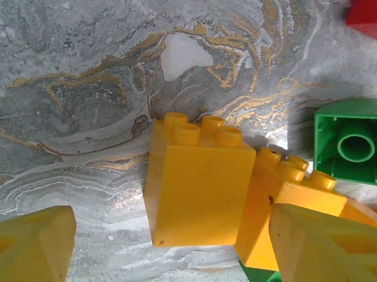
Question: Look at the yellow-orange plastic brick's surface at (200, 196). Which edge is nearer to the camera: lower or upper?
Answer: Upper.

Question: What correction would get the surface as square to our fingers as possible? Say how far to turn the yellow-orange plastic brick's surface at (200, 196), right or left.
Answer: Turn it left by 11°.

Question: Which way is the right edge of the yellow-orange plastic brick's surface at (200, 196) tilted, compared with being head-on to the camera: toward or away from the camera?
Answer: Away.

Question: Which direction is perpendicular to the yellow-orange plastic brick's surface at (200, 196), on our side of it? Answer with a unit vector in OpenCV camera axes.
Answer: x=0.24, y=0.32, z=-0.92

